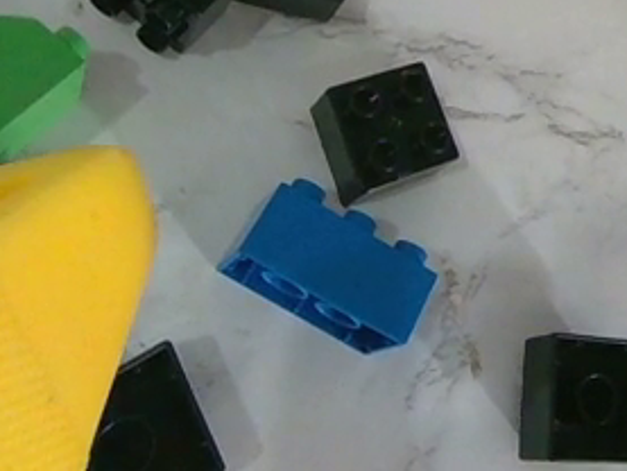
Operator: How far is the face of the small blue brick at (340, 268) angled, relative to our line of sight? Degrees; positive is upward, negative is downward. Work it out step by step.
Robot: Normal (right, down, forward): x=0.23, y=-0.17, z=-0.96
Result: 8
